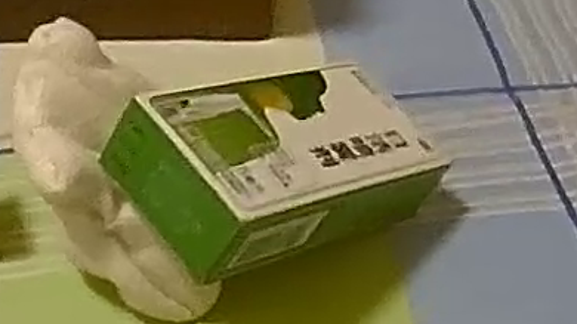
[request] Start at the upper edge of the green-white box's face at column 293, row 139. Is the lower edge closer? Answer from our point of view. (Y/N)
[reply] Y
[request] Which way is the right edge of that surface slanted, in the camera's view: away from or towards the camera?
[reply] Away from the camera
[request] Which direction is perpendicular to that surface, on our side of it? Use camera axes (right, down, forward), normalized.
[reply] (0.47, -0.69, -0.55)
